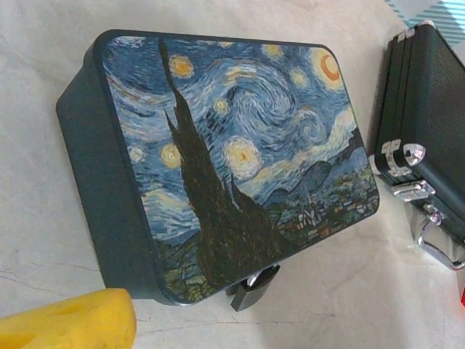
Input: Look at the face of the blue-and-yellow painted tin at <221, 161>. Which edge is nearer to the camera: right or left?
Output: Left.
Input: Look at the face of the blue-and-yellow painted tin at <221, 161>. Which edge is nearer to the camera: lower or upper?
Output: Lower.
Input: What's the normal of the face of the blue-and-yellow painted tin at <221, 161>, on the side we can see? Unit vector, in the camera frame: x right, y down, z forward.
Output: (0.55, -0.21, -0.81)
